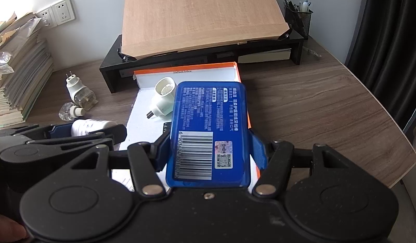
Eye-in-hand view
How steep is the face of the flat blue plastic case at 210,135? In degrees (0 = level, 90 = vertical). 15°.
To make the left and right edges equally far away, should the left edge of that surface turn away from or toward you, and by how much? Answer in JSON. {"turn": "toward", "degrees": 2}
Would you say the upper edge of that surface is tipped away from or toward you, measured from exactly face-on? Away.
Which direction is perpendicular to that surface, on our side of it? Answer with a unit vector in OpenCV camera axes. x=-0.04, y=-0.43, z=-0.90
